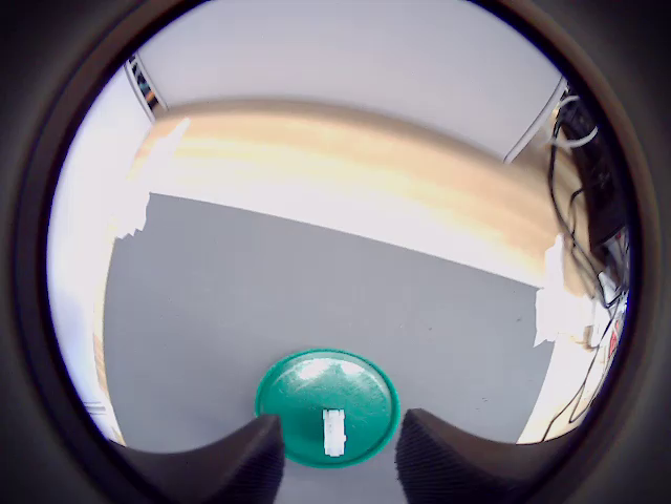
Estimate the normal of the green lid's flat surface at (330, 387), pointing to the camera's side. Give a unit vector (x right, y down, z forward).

(-0.01, -0.24, -0.97)

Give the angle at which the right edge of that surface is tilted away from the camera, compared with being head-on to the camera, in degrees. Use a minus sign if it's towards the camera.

-2

